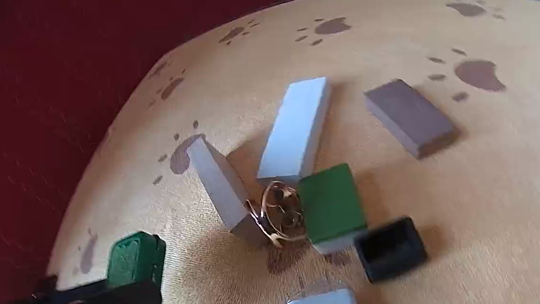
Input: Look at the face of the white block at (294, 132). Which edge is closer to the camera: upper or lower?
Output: lower
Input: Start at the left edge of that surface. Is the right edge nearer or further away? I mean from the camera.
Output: nearer
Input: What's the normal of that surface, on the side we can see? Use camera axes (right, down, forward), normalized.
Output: (-0.48, -0.60, -0.64)
